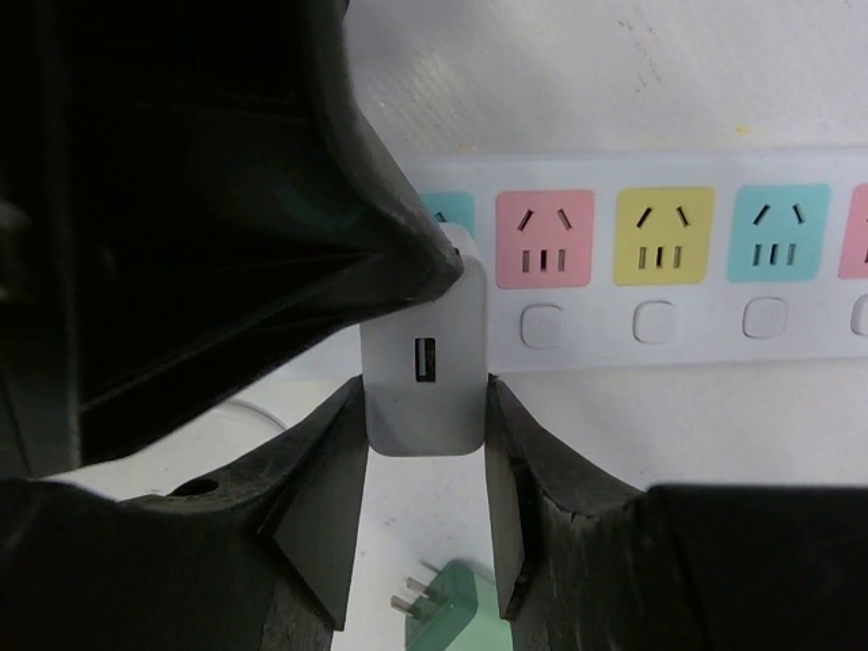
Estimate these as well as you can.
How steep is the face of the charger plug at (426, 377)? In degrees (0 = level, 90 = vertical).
7 degrees

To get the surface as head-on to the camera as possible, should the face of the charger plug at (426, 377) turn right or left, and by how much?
0 degrees

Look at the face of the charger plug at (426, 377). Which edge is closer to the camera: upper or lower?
upper

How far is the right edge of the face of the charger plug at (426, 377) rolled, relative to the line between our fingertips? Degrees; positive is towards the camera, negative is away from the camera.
-2

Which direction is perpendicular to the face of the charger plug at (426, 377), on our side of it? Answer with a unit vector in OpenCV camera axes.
[0.01, 0.18, -0.98]

